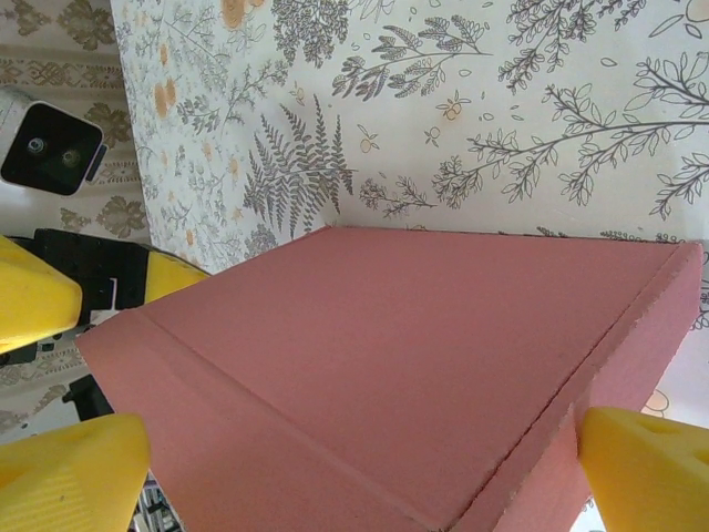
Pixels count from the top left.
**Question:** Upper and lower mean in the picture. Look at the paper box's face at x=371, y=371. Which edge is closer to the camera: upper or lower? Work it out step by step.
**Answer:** Normal (right, down, forward): [-0.20, -0.92, -0.33]
Result: lower

